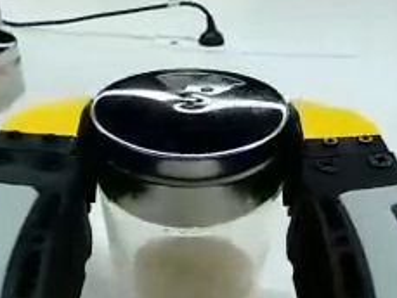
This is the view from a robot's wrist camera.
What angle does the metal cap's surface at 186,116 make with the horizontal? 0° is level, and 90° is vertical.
3 degrees
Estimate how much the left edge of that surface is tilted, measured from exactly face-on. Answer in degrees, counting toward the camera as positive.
0
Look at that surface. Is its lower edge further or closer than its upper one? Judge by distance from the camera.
closer
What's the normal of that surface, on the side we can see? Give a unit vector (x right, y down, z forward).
[0.02, -0.78, -0.62]
